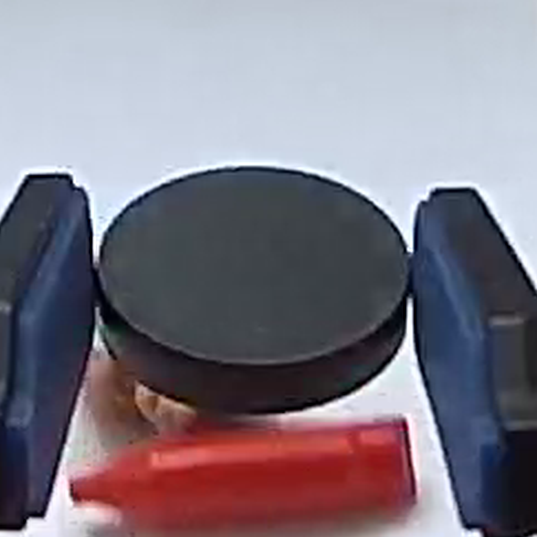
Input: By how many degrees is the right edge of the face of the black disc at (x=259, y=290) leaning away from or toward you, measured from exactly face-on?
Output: 5 degrees toward
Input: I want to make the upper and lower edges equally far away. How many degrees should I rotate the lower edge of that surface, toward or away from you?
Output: turn it 42 degrees away from me
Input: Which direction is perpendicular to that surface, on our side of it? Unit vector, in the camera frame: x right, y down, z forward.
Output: x=-0.07, y=-0.68, z=-0.73
